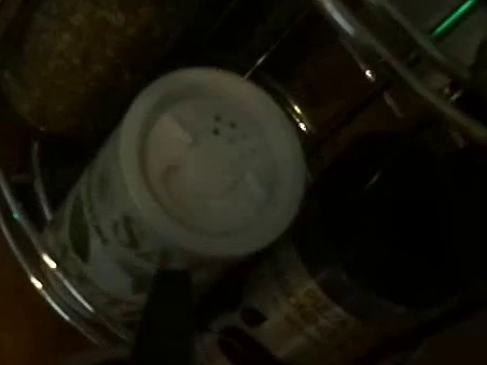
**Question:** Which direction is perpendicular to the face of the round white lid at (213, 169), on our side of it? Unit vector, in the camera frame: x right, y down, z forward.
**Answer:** [0.29, -0.29, -0.91]

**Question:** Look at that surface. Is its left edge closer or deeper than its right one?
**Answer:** closer

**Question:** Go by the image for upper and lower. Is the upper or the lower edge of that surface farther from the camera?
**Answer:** the upper edge

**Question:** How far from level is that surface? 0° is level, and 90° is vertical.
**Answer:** 22 degrees

